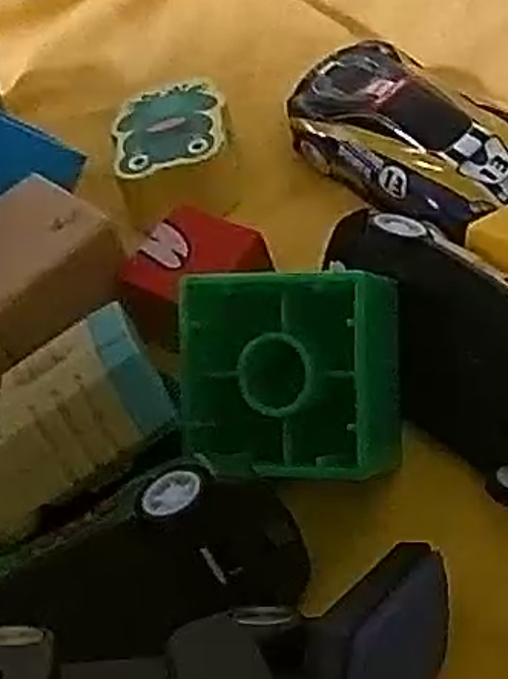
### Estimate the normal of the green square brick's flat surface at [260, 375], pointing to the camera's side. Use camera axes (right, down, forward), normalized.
(-0.34, 0.00, -0.94)

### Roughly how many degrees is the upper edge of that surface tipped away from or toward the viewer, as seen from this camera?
2° toward the viewer

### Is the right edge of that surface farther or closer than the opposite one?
Closer

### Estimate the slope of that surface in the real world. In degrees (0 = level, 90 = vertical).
39°

